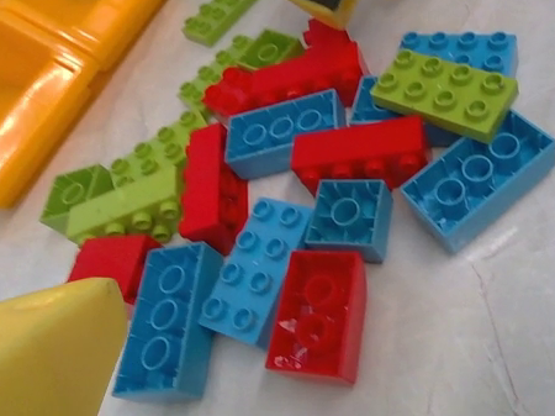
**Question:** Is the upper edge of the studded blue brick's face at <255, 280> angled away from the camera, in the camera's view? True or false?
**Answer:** True

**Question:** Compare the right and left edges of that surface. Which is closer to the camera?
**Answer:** The right edge

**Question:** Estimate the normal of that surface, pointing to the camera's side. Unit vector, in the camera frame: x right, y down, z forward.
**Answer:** (-0.44, -0.45, -0.78)

